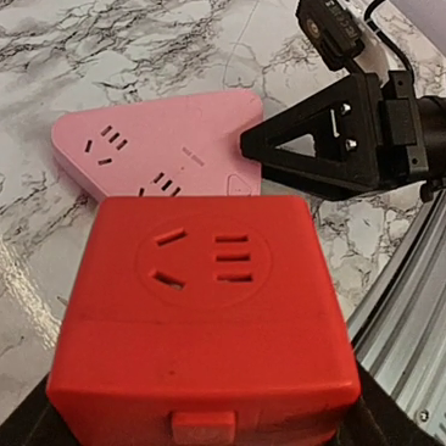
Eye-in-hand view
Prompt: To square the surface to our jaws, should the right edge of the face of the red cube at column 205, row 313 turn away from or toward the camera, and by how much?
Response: turn it toward the camera by 1°

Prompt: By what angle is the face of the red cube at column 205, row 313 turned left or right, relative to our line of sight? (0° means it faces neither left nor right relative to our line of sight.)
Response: 0°

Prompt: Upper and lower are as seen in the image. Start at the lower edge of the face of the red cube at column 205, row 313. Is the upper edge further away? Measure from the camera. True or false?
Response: true

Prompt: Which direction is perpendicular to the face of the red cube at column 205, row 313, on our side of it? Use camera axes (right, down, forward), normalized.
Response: x=0.02, y=-0.77, z=-0.64

